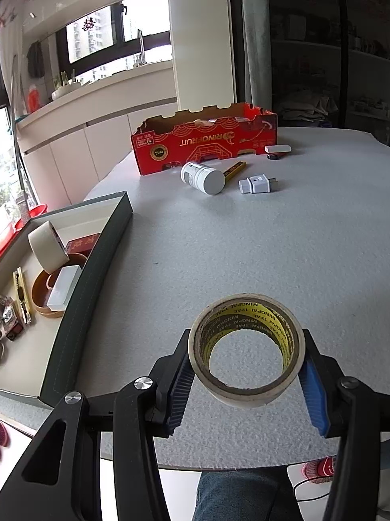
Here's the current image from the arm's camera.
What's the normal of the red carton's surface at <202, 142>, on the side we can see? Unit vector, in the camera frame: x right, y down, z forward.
x=0.11, y=0.67, z=-0.74

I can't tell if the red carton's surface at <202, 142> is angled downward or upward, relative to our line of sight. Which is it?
Down.

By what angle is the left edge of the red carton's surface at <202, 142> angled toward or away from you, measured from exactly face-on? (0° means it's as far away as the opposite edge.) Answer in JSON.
{"direction": "toward", "degrees": 6}

